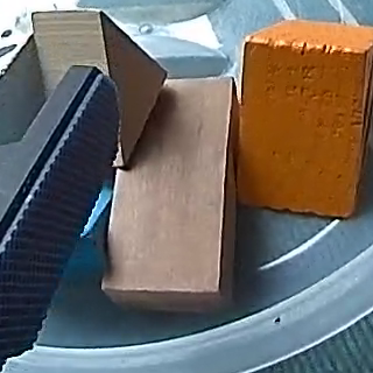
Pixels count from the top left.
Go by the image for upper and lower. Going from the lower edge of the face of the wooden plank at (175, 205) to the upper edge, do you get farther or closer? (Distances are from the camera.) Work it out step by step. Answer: Normal (right, down, forward): x=-0.29, y=-0.42, z=-0.86
Result: farther
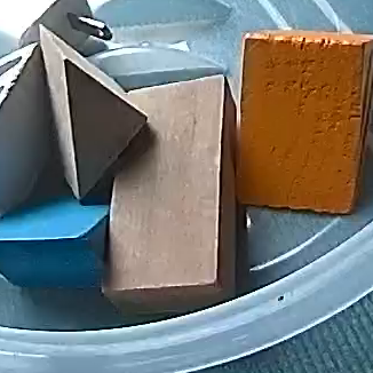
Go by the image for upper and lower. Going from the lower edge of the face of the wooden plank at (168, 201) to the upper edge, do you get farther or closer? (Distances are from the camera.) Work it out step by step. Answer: Normal (right, down, forward): x=-0.33, y=-0.50, z=-0.80
Result: farther
